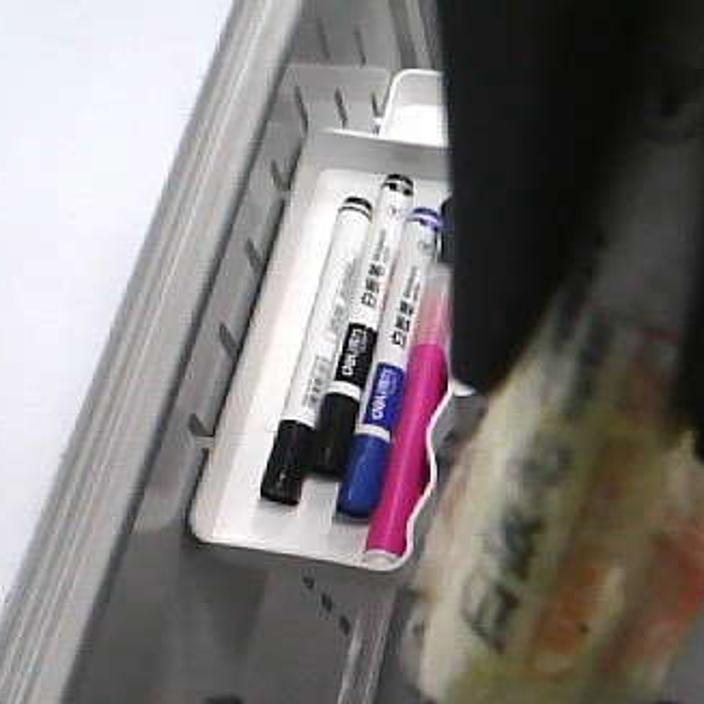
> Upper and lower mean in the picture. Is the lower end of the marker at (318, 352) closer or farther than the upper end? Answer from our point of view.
closer
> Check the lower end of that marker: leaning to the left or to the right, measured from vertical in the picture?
to the left
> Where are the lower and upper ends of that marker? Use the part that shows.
(277, 502) and (360, 197)
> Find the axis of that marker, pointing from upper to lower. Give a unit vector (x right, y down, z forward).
(-0.22, 0.85, -0.48)
